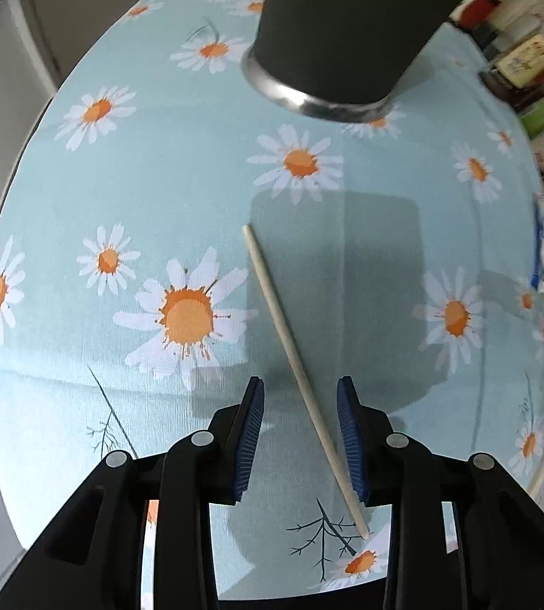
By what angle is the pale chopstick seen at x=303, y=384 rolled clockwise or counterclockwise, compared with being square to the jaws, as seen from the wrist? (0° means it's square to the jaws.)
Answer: Counterclockwise by 22°
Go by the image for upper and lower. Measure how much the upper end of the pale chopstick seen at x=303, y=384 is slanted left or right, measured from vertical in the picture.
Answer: Left by 21°
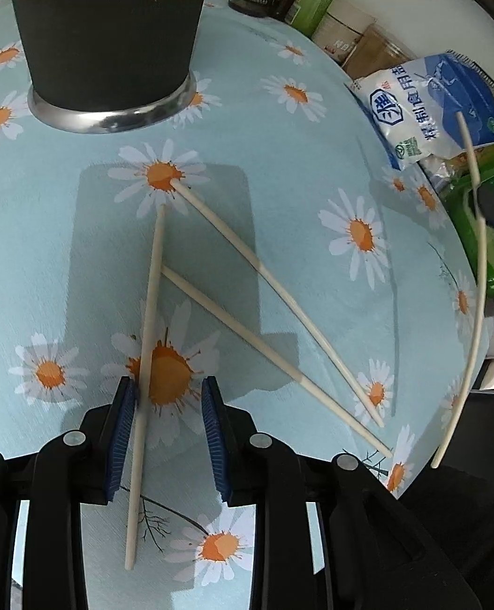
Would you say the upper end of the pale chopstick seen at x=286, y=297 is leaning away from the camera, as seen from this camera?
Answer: Nope
